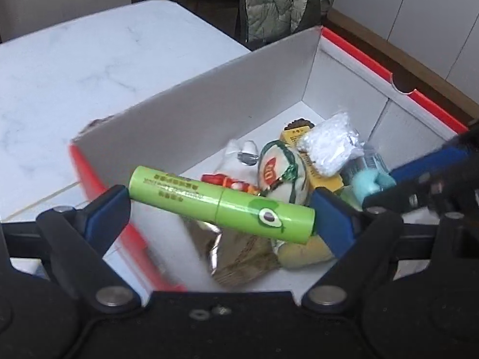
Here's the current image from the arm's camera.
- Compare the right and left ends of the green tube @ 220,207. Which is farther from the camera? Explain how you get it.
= Ends: right 312,231; left 130,179
Axis, left to right (right, down, forward): (0.96, 0.25, -0.14)
Result: left
